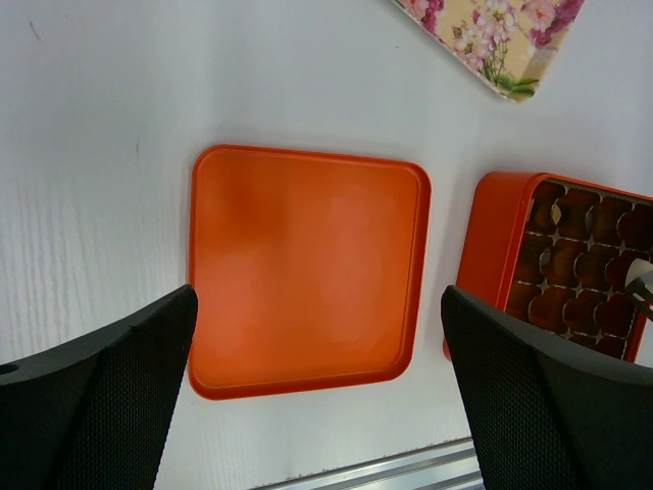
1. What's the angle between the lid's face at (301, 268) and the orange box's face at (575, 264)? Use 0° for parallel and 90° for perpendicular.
3 deg
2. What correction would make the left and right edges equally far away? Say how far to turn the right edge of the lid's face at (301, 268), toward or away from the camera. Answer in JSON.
{"turn": "toward", "degrees": 17}
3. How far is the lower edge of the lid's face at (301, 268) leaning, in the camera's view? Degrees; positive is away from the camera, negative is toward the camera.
14
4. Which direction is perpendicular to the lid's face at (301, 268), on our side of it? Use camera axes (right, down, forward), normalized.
(0.34, 0.18, -0.92)
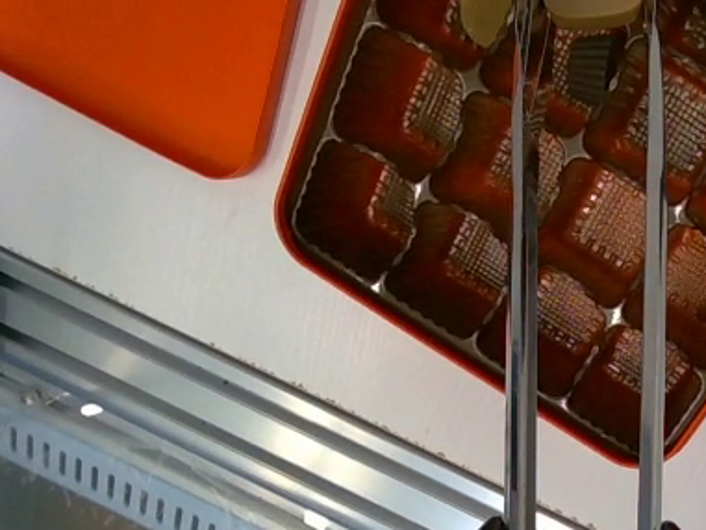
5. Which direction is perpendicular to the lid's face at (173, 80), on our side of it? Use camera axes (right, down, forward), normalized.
(-0.49, 0.16, -0.86)
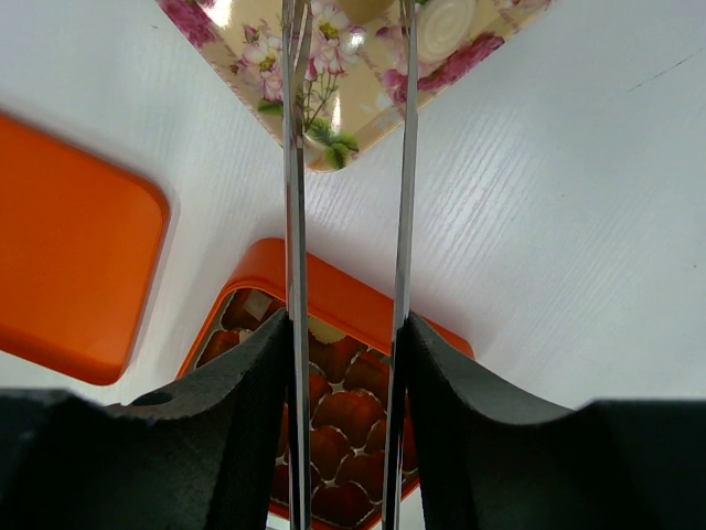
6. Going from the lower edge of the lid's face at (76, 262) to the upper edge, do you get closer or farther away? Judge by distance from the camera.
closer
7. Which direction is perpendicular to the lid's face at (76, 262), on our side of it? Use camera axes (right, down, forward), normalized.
(-0.07, 0.47, -0.88)
